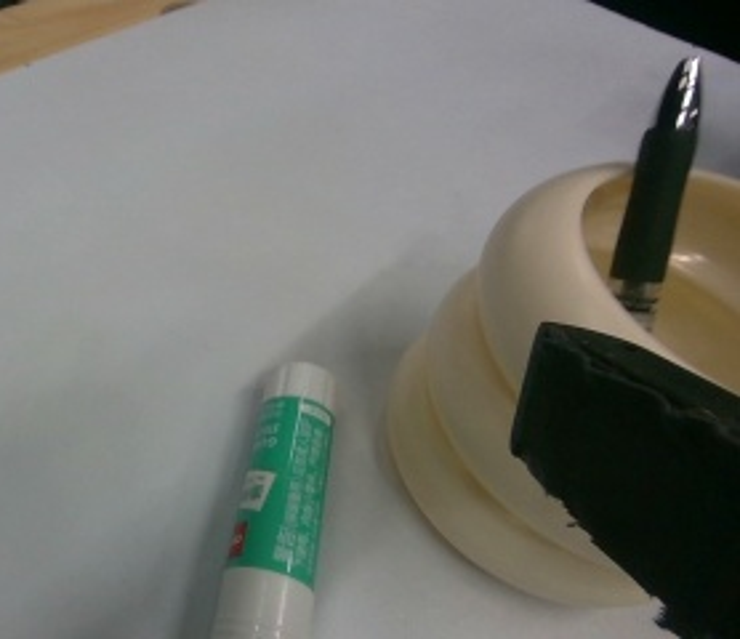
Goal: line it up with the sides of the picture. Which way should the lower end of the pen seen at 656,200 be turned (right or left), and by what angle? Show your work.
Ends: lower 625,325; upper 693,58
Result: turn it 14 degrees right
